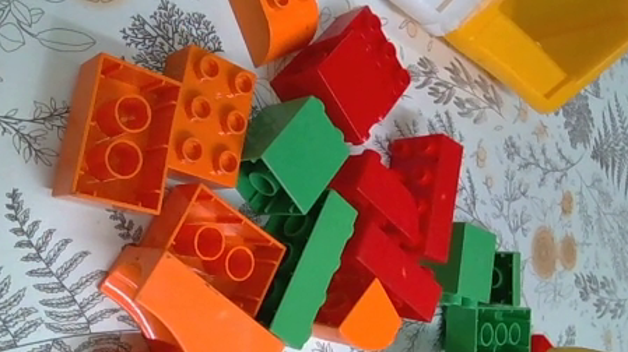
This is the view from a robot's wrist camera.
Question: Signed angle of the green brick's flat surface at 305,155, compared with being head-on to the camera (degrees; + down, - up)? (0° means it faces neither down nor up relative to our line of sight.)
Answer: -6

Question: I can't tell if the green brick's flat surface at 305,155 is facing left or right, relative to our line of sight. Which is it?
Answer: Right.

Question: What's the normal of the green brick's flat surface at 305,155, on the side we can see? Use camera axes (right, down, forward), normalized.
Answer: (0.67, -0.05, -0.74)

